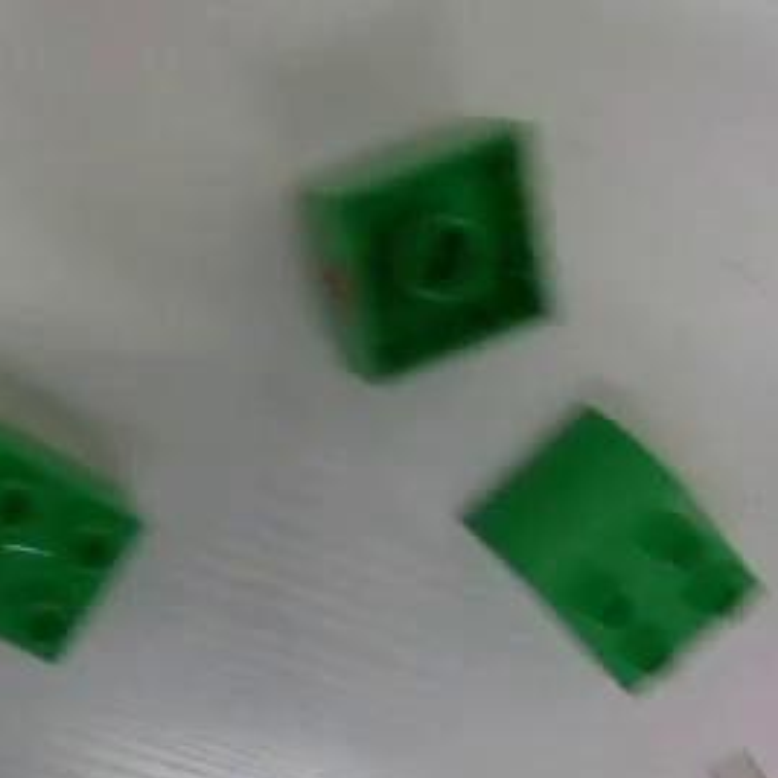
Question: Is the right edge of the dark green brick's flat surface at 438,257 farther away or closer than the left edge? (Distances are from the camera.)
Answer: farther away

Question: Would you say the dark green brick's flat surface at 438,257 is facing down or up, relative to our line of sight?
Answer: down

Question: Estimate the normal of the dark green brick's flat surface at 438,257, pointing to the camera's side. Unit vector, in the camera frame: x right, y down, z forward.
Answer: (0.35, 0.27, -0.90)

